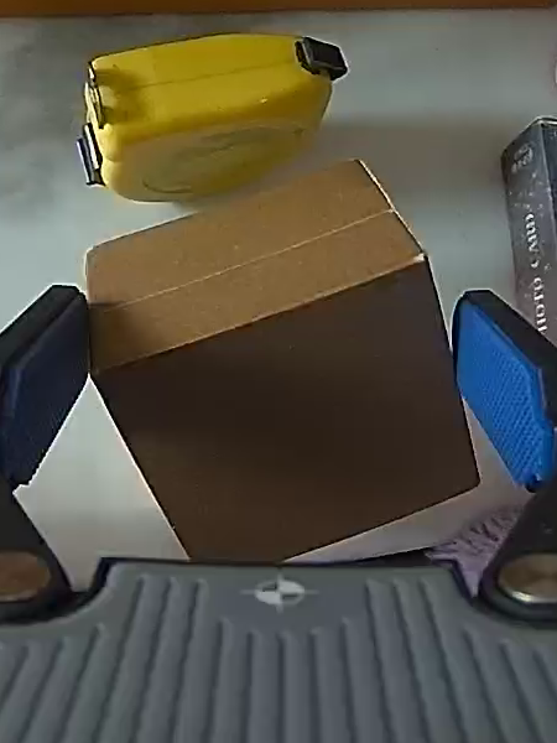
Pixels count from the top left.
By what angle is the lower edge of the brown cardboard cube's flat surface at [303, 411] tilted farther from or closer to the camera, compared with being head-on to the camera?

Farther by 37°.

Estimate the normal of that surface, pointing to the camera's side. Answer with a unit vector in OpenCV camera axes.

(0.16, 0.55, -0.82)

